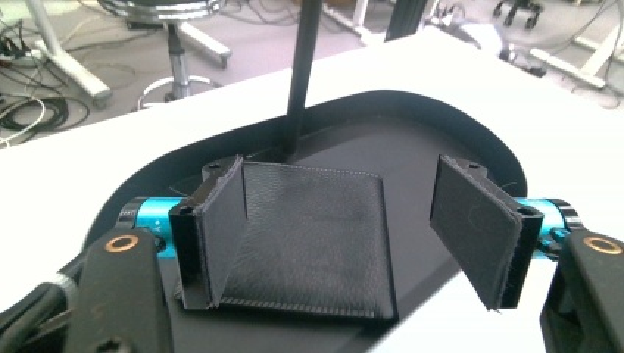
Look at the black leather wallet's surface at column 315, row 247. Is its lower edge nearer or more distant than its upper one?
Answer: Nearer.
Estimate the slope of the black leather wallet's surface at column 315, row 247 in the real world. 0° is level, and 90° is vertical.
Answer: 2°.
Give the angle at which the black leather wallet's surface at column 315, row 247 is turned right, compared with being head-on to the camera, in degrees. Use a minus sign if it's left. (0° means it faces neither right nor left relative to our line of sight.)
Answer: 8
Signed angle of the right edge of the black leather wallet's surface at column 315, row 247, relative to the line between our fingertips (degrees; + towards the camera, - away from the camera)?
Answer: -6
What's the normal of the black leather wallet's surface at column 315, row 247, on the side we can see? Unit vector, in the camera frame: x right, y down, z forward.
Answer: (0.11, -0.68, -0.73)
